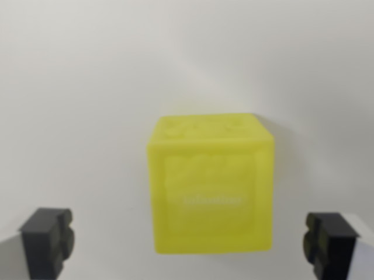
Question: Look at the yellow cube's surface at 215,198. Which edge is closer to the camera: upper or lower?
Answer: Upper

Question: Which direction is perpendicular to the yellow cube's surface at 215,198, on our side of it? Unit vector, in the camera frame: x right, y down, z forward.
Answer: x=-0.01, y=0.25, z=-0.97

